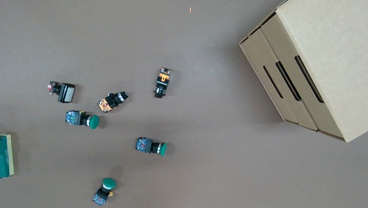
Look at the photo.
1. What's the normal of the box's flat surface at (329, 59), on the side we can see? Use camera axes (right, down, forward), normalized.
x=-0.03, y=0.07, z=-1.00
